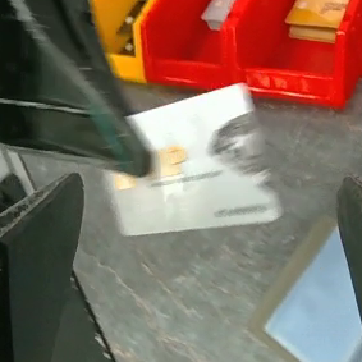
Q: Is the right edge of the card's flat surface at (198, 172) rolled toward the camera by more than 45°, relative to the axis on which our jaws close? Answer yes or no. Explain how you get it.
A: Normal (right, down, forward): x=-0.60, y=0.22, z=-0.77
Line between the fingertips: x=1.00, y=-0.01, z=-0.06
Result: no
